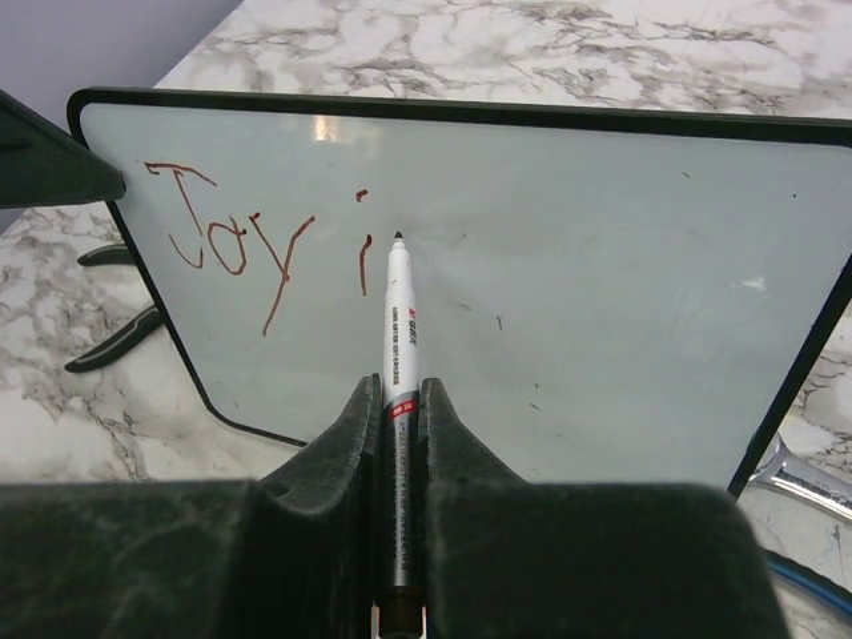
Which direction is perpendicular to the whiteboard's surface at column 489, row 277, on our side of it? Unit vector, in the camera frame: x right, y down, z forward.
(-0.34, 0.60, -0.73)
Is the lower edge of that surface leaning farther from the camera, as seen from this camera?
yes
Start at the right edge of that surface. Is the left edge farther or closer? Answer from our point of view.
farther
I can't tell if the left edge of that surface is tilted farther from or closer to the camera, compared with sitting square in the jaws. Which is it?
farther from the camera
